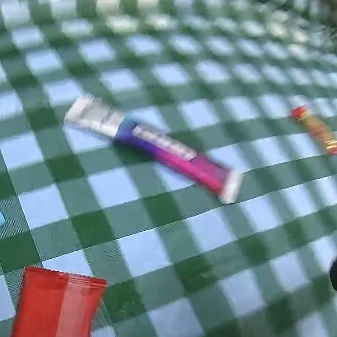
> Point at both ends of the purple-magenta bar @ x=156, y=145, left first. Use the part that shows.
x=68, y=106 and x=239, y=192
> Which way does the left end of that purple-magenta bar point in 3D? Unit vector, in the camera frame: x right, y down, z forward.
x=-0.89, y=-0.46, z=0.01
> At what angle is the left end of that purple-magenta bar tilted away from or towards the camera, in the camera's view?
5° away
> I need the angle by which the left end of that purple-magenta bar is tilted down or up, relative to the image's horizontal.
27° up
